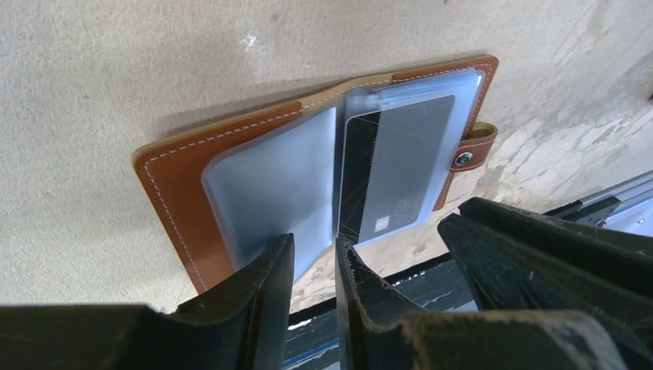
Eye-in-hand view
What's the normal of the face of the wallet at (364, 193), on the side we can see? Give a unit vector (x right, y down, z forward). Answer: x=0.46, y=0.60, z=-0.65
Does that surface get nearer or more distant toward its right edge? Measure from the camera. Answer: more distant
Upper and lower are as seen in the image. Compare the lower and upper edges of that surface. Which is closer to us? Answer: upper
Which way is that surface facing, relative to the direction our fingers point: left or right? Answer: right
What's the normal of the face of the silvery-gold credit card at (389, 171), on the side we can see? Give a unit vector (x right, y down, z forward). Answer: x=0.42, y=0.62, z=-0.66
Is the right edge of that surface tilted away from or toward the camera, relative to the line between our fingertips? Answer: away
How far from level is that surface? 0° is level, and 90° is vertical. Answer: 1 degree
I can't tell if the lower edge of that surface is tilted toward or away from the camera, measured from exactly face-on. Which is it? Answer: away
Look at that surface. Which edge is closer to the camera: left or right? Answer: left
